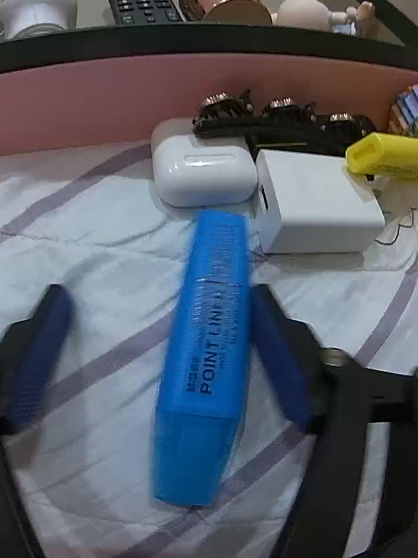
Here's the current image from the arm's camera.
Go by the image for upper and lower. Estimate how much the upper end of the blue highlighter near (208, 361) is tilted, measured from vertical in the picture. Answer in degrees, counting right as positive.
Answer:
8
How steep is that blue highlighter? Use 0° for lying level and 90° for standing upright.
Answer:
2 degrees
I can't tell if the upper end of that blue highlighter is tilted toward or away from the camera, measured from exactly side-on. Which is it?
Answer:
away
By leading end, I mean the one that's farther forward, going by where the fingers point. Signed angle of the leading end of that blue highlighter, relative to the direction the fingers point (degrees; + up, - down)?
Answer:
38
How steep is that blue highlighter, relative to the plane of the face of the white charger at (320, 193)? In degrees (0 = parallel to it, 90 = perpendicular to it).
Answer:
3 degrees
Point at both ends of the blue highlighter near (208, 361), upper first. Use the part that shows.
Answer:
(223, 210) and (182, 507)
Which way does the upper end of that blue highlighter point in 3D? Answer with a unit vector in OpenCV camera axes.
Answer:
x=0.10, y=-0.90, z=0.42
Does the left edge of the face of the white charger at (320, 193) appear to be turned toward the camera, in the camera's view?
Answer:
yes
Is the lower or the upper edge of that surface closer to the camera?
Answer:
lower
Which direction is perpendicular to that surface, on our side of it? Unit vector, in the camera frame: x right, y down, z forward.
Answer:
x=0.17, y=-0.35, z=-0.92
